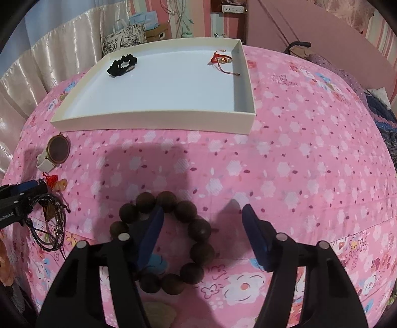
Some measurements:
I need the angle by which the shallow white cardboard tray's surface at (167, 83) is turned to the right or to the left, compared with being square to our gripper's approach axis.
to the left by 4°
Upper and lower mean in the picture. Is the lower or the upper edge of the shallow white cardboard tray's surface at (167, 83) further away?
the upper edge
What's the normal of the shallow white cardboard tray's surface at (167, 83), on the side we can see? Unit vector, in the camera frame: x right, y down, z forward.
[-0.07, -0.43, -0.90]
